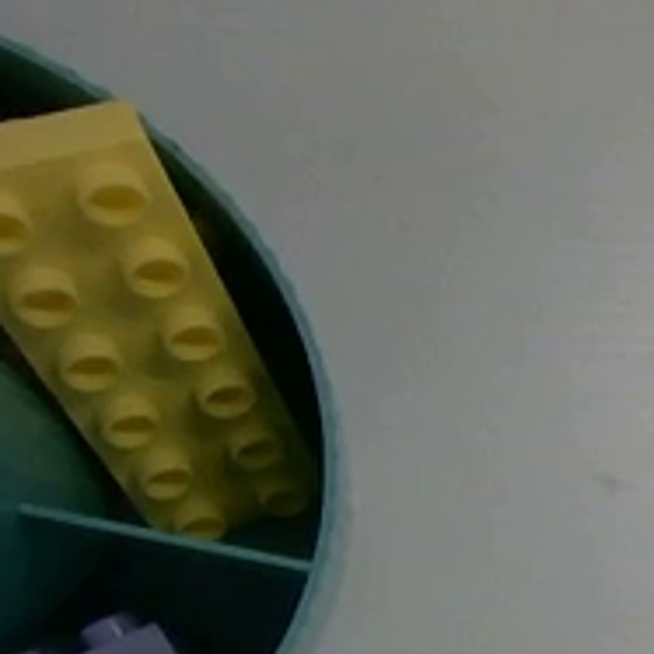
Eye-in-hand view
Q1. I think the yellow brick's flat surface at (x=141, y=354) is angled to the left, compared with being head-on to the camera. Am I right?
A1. nope

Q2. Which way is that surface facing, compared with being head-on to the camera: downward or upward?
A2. down

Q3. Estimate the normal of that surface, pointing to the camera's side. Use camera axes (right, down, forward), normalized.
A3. x=0.33, y=0.62, z=-0.71

